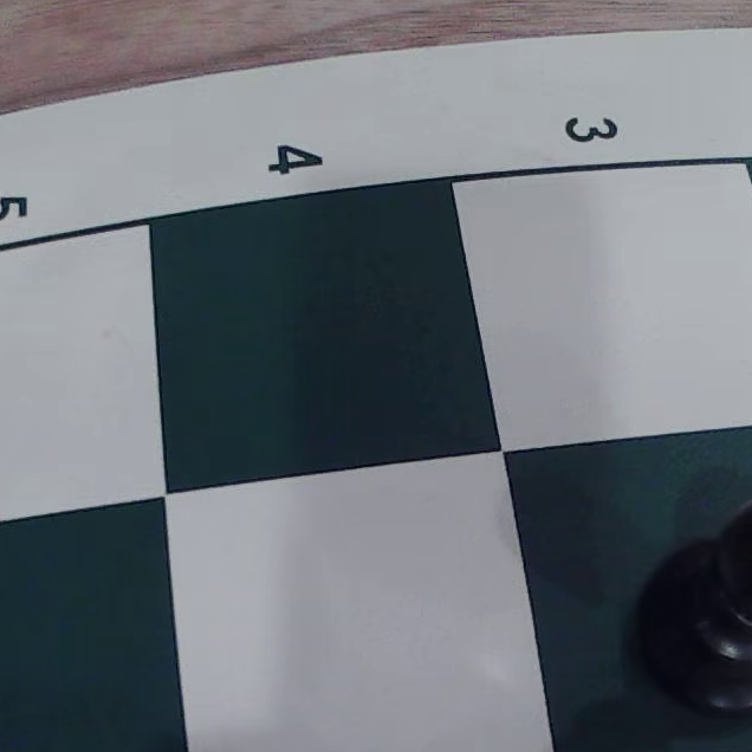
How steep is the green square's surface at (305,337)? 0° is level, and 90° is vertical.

0 degrees.

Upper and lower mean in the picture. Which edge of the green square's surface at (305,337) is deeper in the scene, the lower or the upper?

Upper.

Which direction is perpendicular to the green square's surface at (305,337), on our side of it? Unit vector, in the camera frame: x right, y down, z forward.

x=-0.01, y=-0.47, z=-0.88

